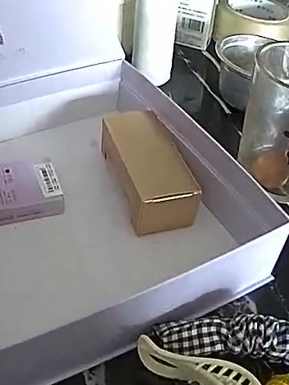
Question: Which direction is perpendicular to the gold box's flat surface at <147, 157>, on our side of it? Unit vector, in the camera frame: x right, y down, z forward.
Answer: (0.09, -0.72, -0.69)

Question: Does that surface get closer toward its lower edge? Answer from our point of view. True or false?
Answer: true

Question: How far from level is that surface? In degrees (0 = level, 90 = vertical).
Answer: 1°

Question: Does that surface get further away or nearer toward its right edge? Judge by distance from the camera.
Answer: further away

